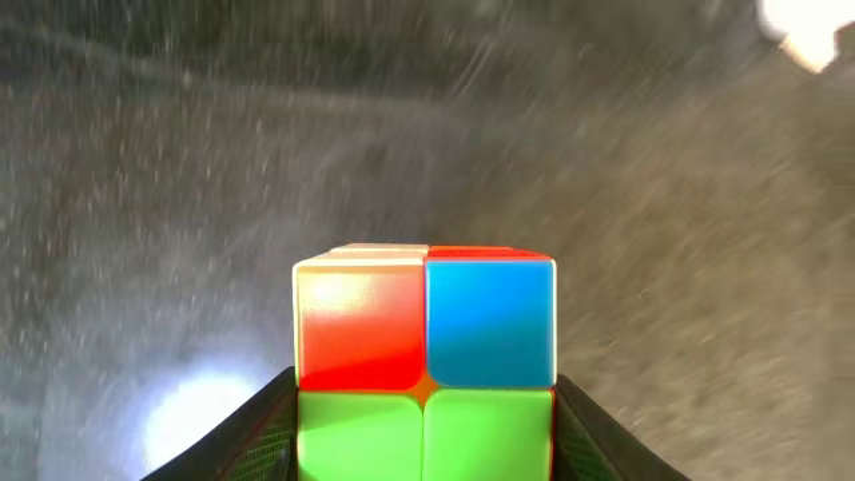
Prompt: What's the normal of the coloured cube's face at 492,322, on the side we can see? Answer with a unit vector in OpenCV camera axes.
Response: x=0.01, y=-0.01, z=-1.00

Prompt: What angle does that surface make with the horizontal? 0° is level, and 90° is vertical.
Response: 4°

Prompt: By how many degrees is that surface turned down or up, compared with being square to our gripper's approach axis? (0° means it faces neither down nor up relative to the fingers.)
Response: up by 35°

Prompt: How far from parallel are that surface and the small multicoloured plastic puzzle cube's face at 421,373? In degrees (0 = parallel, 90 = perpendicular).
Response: 3°

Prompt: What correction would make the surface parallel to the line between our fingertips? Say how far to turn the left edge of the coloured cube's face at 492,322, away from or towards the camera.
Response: turn it away from the camera by 5°

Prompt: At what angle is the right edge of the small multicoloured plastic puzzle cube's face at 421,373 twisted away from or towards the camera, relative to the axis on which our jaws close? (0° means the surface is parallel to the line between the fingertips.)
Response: away by 4°

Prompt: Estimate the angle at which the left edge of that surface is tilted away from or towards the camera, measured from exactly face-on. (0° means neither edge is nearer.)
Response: away by 2°

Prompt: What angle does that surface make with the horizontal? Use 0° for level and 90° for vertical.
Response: 4°

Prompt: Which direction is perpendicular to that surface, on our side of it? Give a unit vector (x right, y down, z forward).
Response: x=-0.01, y=-0.06, z=-1.00

